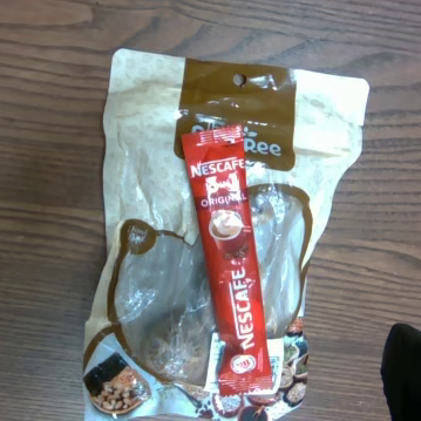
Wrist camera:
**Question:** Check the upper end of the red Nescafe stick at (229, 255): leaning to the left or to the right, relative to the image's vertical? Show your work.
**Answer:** Ends: upper (208, 130); lower (252, 393)
Result: left

